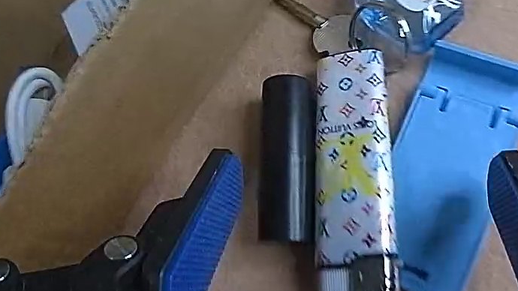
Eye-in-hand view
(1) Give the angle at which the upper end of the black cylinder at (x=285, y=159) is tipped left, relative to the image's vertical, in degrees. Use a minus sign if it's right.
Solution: -1
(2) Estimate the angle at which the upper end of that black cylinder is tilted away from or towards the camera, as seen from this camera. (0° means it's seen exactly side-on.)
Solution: 15° away from the camera
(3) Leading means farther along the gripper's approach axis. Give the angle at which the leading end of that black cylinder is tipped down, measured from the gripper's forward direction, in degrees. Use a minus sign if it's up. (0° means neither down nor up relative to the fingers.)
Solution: -46
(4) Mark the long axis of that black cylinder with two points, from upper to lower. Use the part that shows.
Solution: (x=287, y=73) and (x=285, y=244)
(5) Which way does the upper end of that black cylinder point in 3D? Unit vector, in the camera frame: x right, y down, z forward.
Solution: [0.05, -0.96, 0.28]
